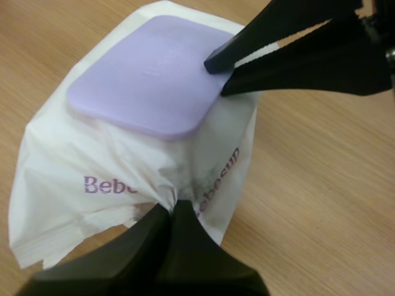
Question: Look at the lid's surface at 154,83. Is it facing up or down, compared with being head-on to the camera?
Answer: up

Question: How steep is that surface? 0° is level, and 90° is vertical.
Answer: 8 deg

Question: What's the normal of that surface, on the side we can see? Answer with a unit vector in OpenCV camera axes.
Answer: [0.13, -0.56, -0.82]

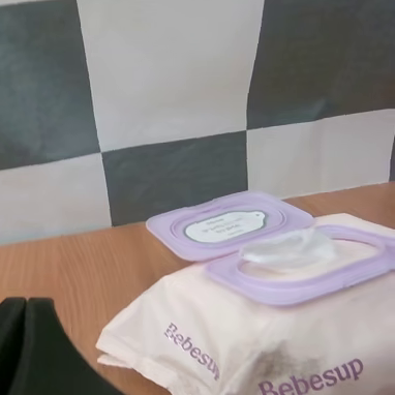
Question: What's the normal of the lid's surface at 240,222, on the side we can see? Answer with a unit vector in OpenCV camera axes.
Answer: [0.00, -0.91, -0.42]

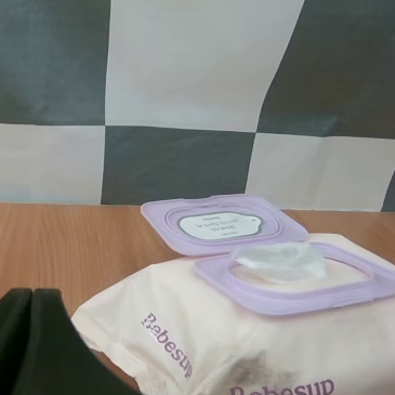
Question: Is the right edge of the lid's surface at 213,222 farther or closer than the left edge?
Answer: farther

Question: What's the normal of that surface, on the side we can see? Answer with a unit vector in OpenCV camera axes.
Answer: [0.20, -0.88, -0.42]

